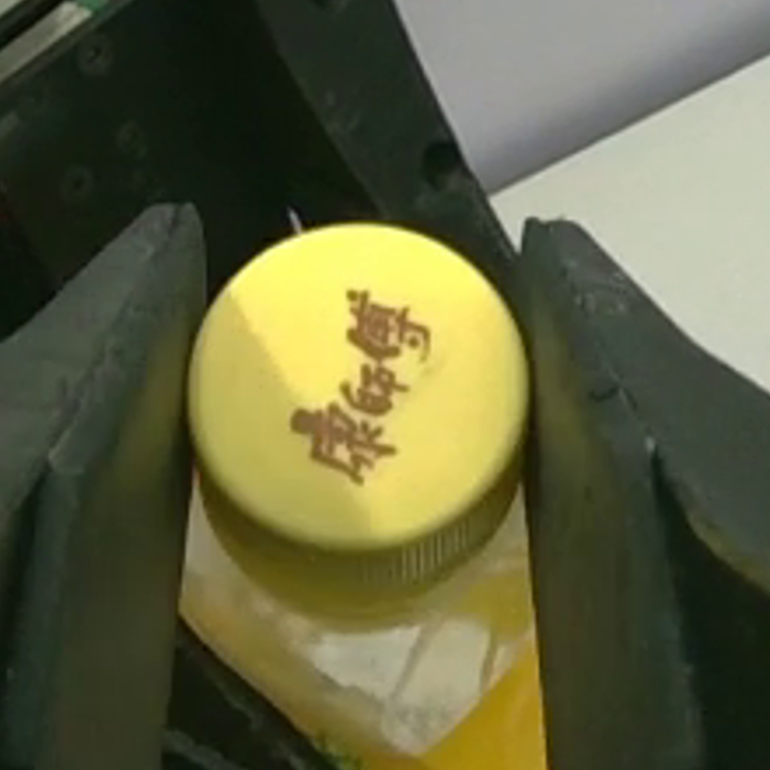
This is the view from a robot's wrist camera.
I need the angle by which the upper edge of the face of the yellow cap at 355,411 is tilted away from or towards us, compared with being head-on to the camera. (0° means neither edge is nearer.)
19 degrees away
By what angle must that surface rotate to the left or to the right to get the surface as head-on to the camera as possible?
turn it 5 degrees right
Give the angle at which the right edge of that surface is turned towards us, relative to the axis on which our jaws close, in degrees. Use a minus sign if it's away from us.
4
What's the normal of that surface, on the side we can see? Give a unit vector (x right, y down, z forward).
[-0.07, -0.34, -0.94]
